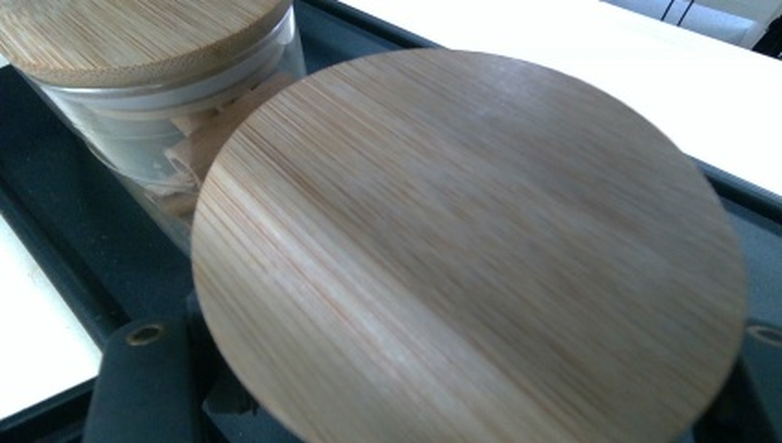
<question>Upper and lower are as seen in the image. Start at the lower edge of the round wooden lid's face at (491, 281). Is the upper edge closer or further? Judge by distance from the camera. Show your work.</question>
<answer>Normal (right, down, forward): (-0.03, -0.51, -0.86)
Result: Further</answer>
